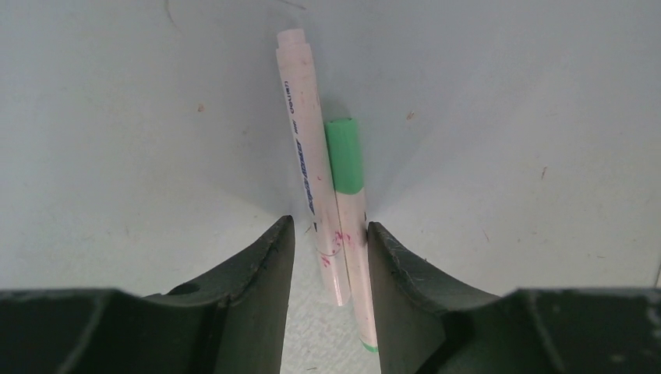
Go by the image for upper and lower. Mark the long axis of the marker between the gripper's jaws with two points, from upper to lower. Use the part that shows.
290,29 and 340,305

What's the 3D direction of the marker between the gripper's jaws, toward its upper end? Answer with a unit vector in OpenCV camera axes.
[-0.15, -0.90, -0.40]

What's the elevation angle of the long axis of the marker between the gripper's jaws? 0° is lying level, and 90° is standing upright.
2 deg

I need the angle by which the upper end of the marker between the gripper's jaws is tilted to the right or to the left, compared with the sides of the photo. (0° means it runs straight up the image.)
to the left by 10 deg

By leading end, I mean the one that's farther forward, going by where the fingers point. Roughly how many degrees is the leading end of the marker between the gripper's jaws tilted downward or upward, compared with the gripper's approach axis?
upward by 64 deg

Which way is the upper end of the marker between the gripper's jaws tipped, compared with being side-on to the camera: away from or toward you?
toward me

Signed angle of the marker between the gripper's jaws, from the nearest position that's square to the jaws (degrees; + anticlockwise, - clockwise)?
9

